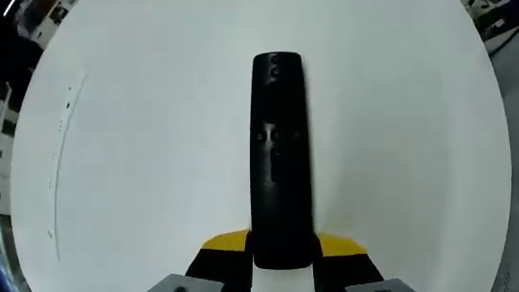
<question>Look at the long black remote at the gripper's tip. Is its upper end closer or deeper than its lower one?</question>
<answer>Deeper</answer>
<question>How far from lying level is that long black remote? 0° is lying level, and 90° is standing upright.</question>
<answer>2 deg</answer>
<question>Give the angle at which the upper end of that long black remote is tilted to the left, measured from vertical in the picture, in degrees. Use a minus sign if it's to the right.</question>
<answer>2</answer>
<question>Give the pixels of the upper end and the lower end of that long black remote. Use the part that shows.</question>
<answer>277,52 and 285,269</answer>
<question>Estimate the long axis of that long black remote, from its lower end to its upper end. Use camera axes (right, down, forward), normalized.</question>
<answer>x=-0.01, y=-0.97, z=0.24</answer>
